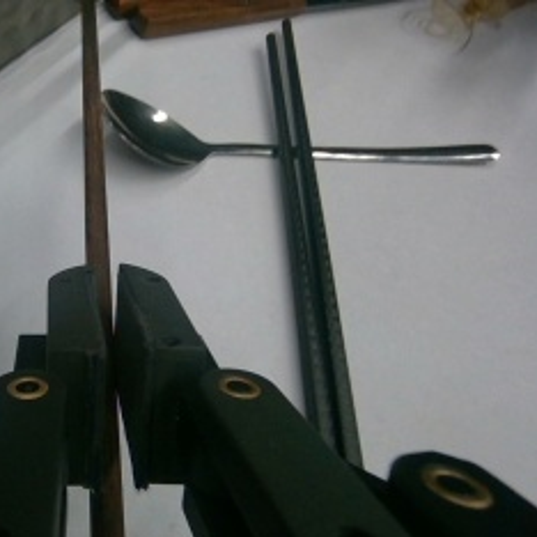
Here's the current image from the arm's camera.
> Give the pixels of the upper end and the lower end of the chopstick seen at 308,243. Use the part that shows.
277,24 and 337,463
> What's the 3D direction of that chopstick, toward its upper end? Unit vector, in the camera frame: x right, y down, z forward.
(-0.07, -0.85, 0.53)
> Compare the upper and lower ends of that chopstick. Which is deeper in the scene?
The upper end.
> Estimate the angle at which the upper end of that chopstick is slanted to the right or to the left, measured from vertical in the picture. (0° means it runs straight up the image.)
8 degrees to the left.
